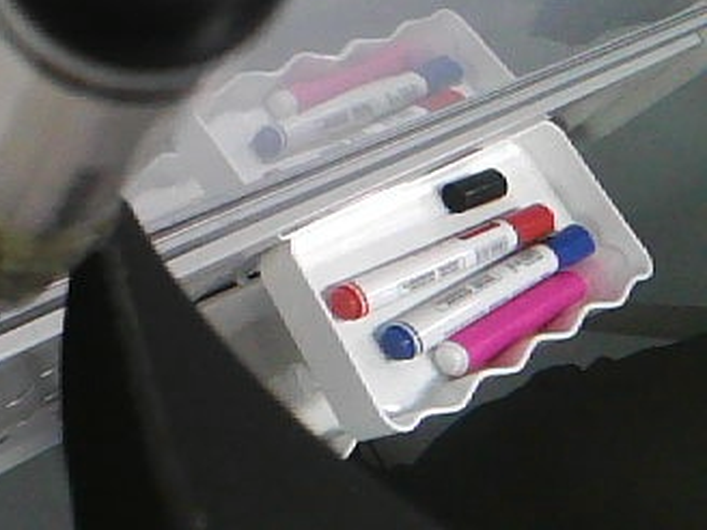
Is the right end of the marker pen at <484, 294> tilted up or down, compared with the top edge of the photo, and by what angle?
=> up by 29 degrees
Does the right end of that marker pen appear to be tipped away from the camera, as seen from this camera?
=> yes
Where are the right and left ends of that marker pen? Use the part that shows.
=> <591, 235> and <382, 350>
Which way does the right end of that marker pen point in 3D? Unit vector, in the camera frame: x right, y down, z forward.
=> x=0.65, y=-0.34, z=0.68
